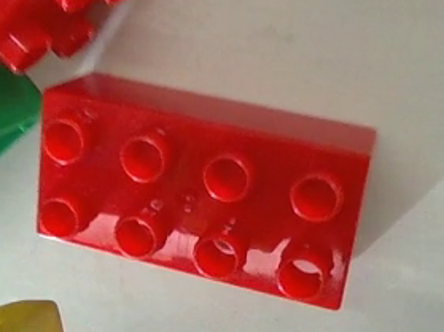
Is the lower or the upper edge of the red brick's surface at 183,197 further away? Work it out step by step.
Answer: Normal (right, down, forward): (-0.27, 0.29, -0.92)
Result: lower
